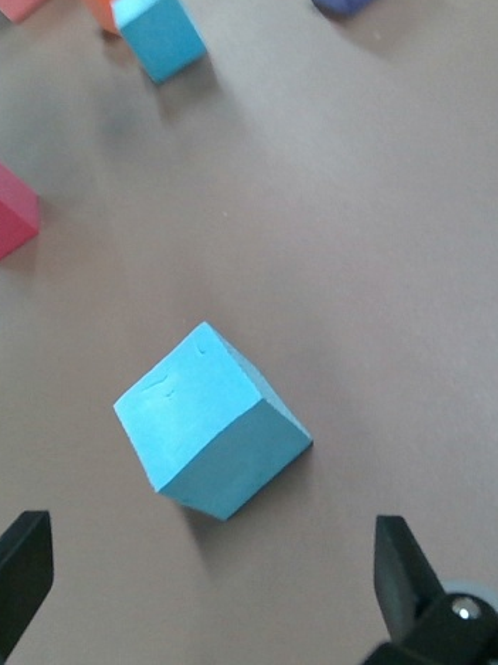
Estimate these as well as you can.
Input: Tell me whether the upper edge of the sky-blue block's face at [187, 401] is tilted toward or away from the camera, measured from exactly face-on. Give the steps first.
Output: Normal (right, down, forward): [-0.45, -0.47, -0.76]
Result: away
